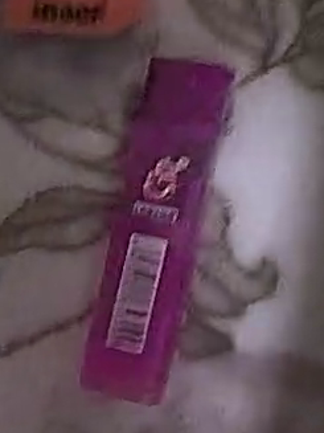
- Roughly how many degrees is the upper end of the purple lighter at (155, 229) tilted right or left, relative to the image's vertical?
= Right by 11°
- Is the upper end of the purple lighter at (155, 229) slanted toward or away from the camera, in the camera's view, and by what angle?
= Away by 1°
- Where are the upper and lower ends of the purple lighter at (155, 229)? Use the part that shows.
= (186, 58) and (121, 398)
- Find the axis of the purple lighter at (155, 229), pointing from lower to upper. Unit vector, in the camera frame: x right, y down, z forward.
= x=0.18, y=-0.98, z=0.03
